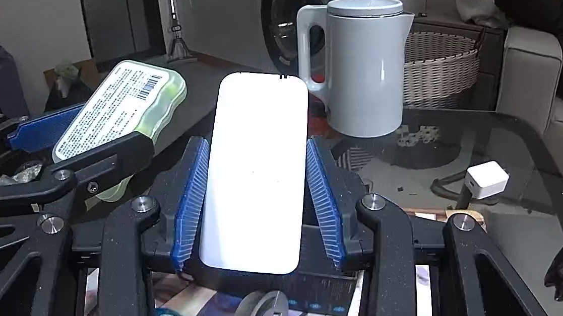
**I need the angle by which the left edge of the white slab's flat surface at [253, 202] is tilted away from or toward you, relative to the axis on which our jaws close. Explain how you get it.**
Normal (right, down, forward): x=0.07, y=-0.25, z=-0.97
Line between the fingertips: x=1.00, y=-0.01, z=0.08
Result: 0°.

